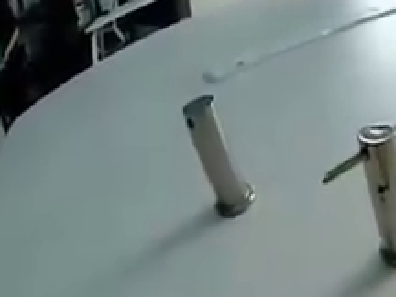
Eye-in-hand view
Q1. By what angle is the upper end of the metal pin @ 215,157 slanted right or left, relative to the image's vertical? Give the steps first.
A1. Ends: upper 193,100; lower 241,213
Result: Left by 23°

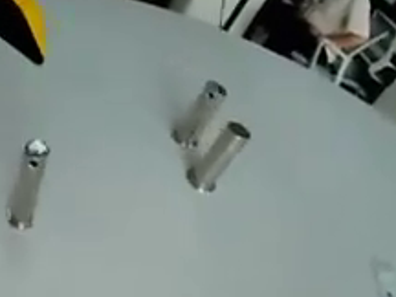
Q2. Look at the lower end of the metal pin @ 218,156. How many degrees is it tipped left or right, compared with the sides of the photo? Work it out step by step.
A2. Ends: lower 193,186; upper 243,125
Result: Left by 39°

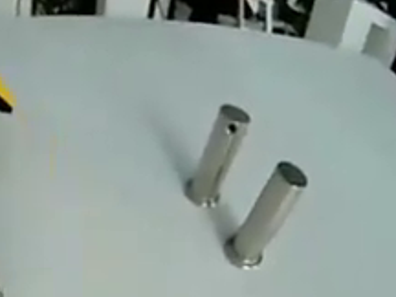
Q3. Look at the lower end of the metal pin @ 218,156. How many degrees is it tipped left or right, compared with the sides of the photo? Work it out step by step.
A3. Ends: lower 195,204; upper 238,107
Result: Left by 24°

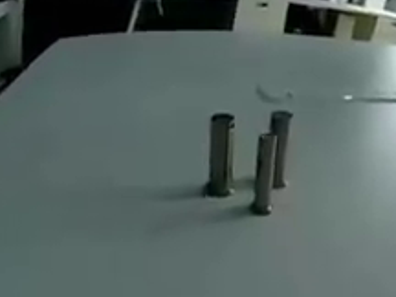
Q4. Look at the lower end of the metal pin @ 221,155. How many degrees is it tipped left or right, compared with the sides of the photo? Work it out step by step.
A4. Ends: lower 220,197; upper 223,114
Result: Left by 2°

